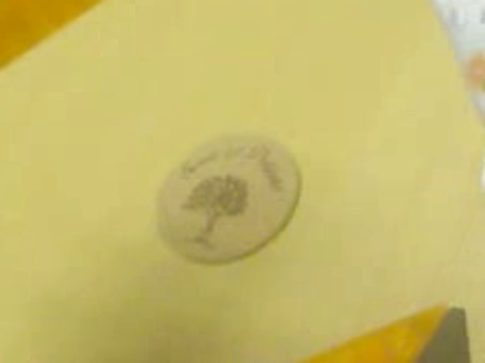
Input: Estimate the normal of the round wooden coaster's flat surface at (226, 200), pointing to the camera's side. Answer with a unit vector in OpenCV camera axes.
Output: (-0.43, -0.56, -0.71)
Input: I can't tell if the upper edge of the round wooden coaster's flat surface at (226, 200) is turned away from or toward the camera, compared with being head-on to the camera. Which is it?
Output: away
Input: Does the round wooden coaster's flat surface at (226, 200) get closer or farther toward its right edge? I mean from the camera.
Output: closer
